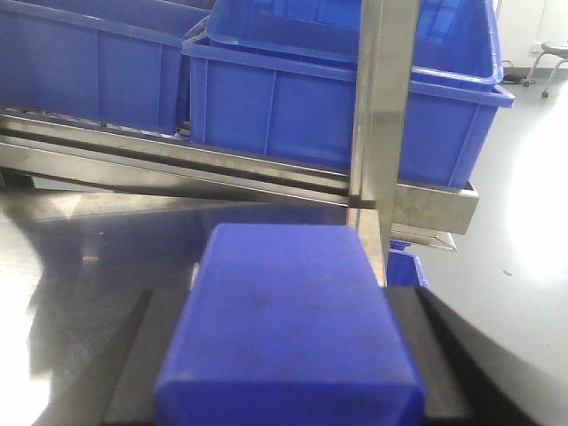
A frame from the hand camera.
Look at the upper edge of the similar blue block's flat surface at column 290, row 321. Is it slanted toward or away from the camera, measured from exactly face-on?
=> away
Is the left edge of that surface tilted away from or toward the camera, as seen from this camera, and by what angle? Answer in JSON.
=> {"direction": "away", "degrees": 1}
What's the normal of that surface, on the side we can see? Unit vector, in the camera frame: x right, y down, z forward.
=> [-0.02, -0.90, -0.44]
